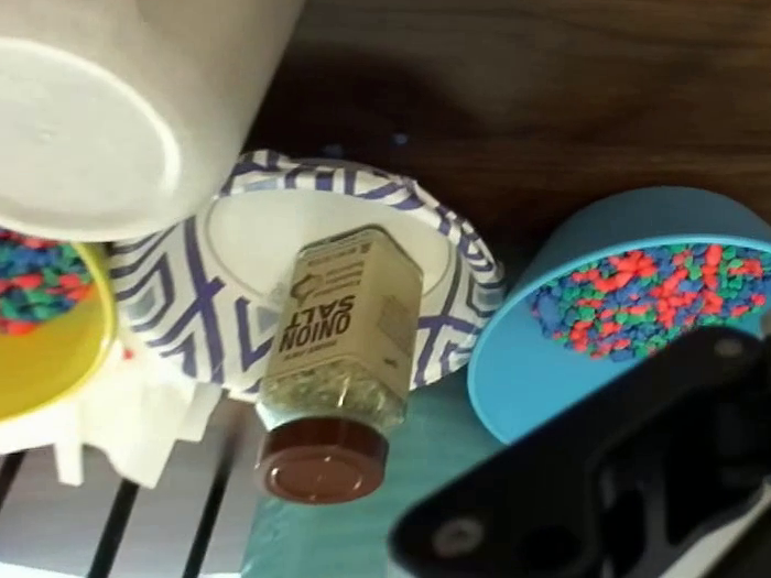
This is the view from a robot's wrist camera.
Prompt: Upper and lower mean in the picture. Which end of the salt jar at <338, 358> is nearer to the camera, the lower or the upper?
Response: The lower end

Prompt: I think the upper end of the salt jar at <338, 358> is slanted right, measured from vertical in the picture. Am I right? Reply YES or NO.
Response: YES

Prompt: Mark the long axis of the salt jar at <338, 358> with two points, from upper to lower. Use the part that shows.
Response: <360, 225> and <315, 503>

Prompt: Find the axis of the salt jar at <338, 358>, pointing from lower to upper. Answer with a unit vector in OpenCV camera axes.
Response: (0.08, -0.86, 0.51)

